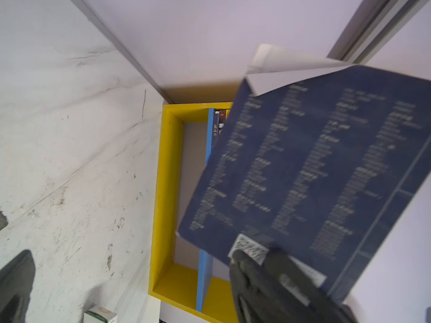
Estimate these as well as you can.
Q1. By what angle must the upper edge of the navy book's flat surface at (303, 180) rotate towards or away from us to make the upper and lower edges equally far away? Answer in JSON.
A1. {"turn": "away", "degrees": 5}

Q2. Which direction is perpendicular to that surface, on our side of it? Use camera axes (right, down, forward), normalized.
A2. [-0.05, 0.03, -1.00]

